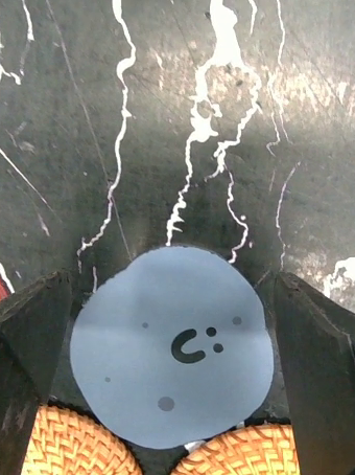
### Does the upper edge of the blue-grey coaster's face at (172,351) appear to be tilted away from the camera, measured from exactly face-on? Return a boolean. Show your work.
Normal (right, down, forward): (-0.07, 0.20, -0.98)
Result: False

